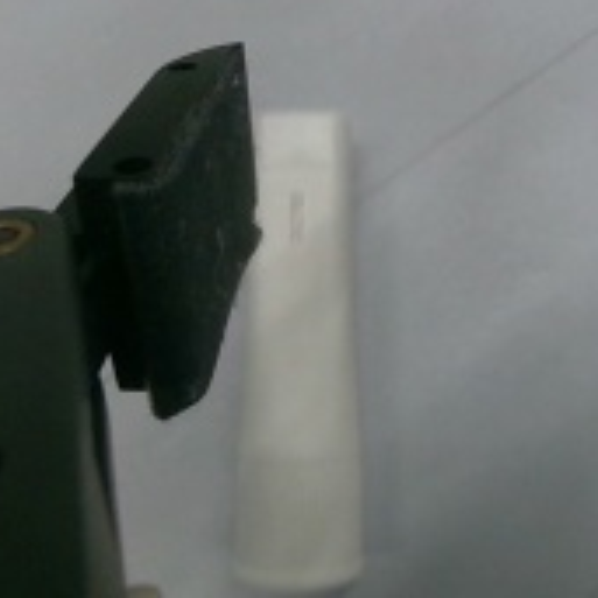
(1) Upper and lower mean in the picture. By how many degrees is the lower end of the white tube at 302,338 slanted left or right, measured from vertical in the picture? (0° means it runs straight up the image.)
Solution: 1 degree left.
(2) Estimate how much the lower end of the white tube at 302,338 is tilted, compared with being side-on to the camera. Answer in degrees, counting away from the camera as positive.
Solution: 6
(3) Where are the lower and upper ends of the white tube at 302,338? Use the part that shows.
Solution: 299,590 and 305,113
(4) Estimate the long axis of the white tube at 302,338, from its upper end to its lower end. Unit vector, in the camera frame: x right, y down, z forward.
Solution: x=-0.01, y=1.00, z=0.05
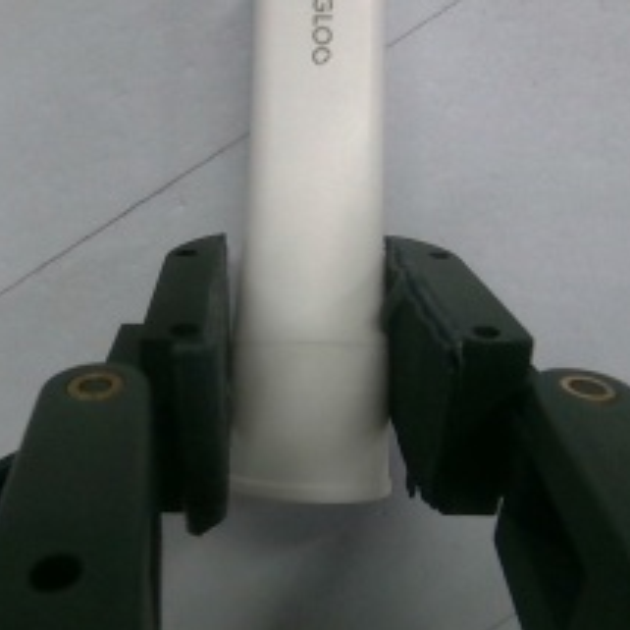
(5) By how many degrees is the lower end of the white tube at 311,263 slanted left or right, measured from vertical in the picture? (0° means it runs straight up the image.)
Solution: 2 degrees left.
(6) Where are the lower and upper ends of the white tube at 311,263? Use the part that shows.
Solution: 303,501 and 321,0
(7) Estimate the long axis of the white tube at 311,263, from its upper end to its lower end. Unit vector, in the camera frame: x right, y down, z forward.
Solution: x=-0.03, y=1.00, z=-0.04
